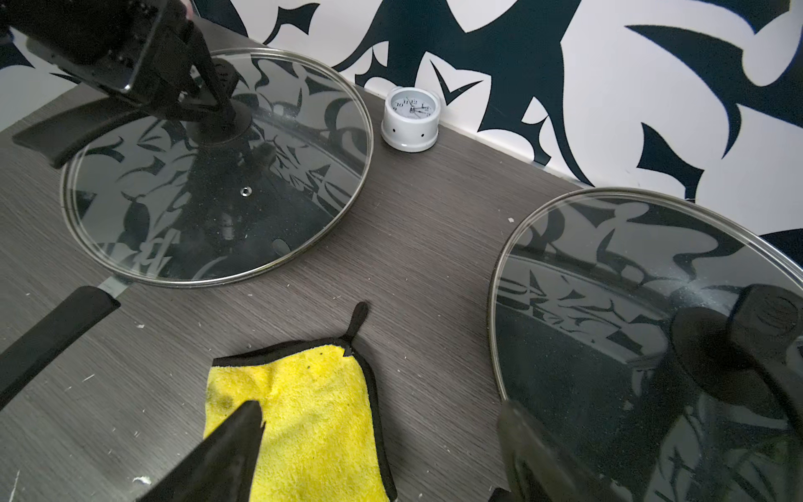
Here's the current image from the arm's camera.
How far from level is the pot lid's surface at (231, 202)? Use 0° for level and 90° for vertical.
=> 4°
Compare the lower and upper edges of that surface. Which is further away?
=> the upper edge
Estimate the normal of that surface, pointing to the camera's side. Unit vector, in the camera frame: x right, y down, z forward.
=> (0.09, -0.43, -0.90)
